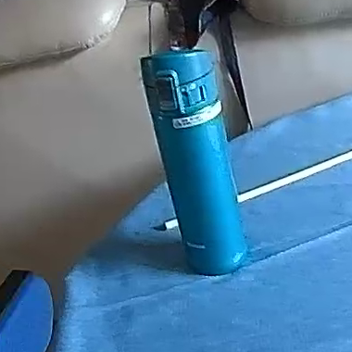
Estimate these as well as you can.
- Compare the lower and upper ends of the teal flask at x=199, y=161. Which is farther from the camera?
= The lower end.
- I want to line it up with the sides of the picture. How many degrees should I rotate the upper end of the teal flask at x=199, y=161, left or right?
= Turn it right by 12 degrees.
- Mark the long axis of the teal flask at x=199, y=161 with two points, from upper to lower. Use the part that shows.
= x=175, y=48 and x=224, y=274
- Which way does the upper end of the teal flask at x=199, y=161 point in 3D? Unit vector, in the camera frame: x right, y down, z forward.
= x=-0.21, y=-0.85, z=-0.49
